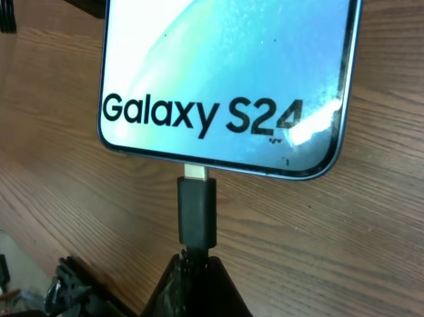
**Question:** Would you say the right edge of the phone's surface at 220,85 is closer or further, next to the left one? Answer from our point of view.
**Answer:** Closer

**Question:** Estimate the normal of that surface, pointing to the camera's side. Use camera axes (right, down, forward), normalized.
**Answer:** [-0.37, 0.01, -0.93]

